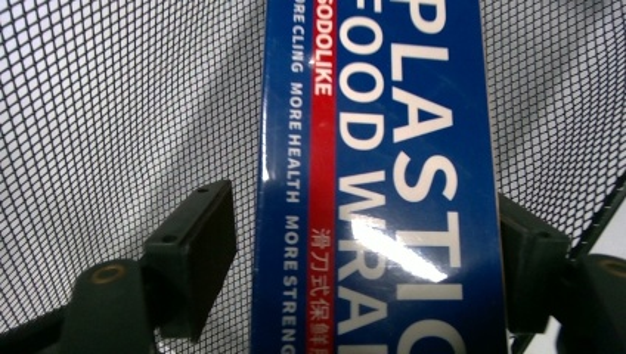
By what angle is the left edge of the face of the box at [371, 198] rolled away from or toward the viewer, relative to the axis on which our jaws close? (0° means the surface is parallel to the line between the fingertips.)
Toward by 2 deg.
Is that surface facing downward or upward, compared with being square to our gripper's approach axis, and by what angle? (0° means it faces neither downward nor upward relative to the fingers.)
Up by 26 deg.
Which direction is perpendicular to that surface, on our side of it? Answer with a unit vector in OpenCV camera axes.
x=0.05, y=-0.15, z=-0.99
